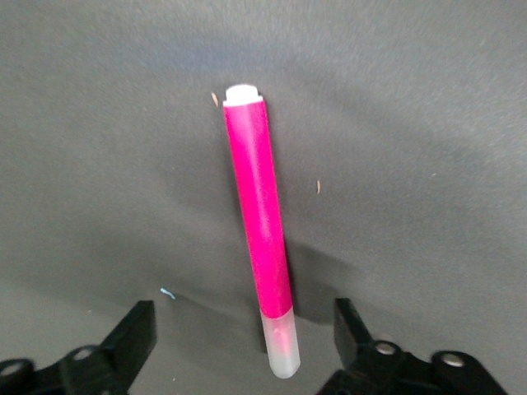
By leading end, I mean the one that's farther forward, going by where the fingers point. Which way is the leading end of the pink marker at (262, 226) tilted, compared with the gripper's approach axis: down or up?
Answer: Down.
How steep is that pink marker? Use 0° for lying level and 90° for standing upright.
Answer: 2 degrees.
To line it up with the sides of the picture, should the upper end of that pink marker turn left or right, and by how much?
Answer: Turn it 9 degrees right.
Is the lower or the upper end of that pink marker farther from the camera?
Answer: Lower.
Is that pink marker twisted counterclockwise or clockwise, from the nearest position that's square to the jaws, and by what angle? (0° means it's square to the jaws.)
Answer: 7 degrees counterclockwise.
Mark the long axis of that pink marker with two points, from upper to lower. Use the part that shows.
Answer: (240, 84) and (286, 378)
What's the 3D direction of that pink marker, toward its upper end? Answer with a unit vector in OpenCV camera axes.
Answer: x=-0.14, y=-0.93, z=-0.34
